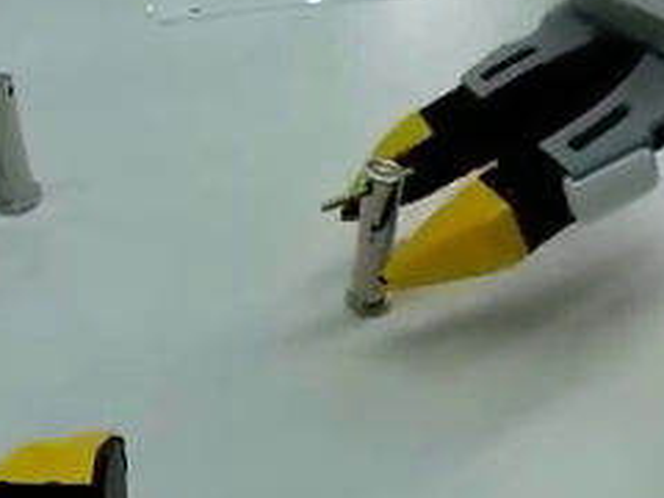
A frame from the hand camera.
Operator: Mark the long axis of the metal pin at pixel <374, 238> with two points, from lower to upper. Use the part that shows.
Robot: <363, 316> and <385, 161>
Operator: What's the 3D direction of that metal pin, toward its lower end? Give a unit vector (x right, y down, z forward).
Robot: [-0.06, 0.75, 0.65]
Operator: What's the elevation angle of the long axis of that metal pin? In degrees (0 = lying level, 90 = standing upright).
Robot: 89°.
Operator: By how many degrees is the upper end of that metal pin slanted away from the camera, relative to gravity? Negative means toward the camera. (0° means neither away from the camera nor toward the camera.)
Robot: 0
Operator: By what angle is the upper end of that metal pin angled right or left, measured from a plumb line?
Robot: 0°.
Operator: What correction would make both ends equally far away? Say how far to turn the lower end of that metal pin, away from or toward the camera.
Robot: Turn it toward the camera by 40°.
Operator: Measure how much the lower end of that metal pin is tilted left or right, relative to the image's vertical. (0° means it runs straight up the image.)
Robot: Left by 8°.
